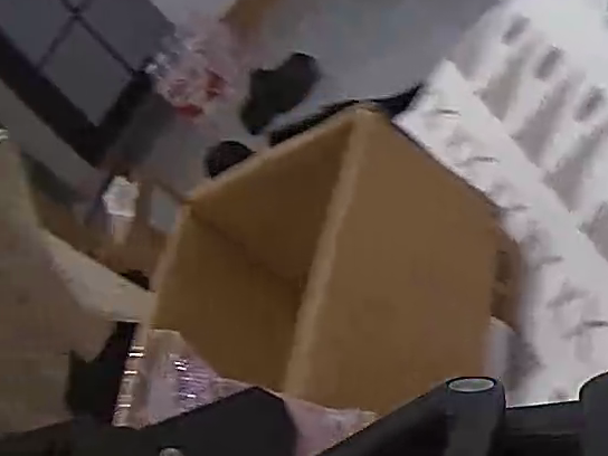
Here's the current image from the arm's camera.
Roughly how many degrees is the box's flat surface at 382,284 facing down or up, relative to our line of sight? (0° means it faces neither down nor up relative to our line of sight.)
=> up by 18 degrees
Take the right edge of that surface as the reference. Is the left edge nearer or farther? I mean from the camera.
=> nearer
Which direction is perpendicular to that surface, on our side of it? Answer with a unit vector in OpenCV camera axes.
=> (0.49, -0.29, -0.82)
